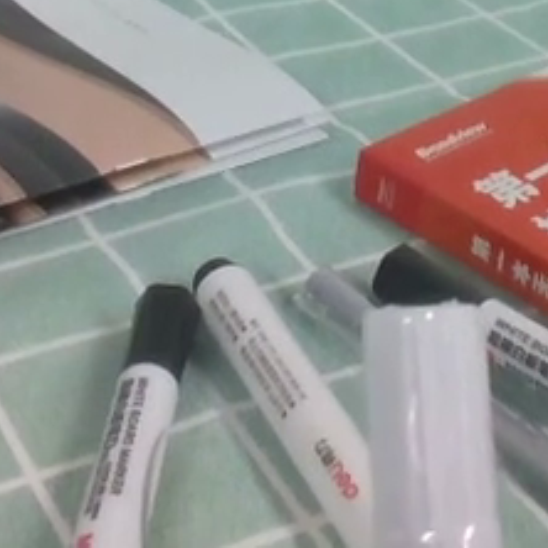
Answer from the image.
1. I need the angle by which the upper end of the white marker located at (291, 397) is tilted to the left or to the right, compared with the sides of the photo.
32° left
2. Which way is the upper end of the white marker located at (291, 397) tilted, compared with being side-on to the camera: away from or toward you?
away
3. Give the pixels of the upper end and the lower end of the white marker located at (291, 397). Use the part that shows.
(206, 263) and (379, 538)
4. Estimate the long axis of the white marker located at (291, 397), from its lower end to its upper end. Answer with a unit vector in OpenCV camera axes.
x=-0.38, y=-0.54, z=0.75
